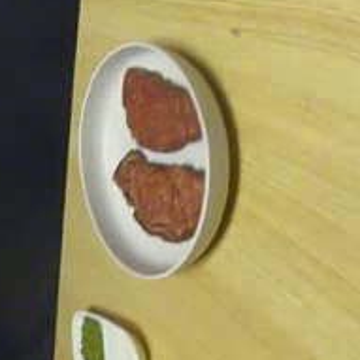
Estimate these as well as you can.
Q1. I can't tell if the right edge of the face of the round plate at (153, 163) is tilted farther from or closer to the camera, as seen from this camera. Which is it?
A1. closer to the camera

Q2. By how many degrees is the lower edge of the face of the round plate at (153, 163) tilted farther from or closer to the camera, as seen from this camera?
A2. 7 degrees farther from the camera

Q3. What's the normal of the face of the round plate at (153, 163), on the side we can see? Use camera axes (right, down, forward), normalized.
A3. (-0.84, 0.07, -0.54)

